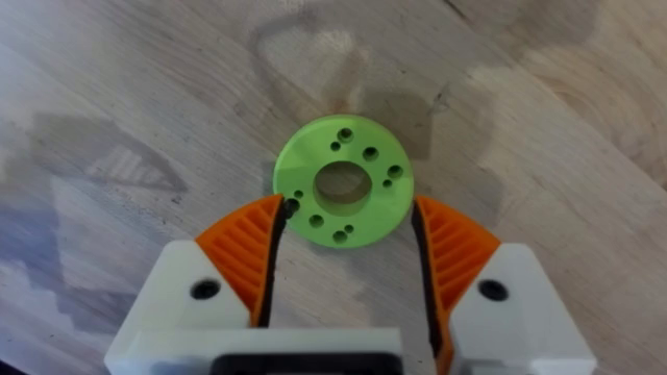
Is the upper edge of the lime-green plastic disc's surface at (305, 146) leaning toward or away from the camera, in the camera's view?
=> Toward.
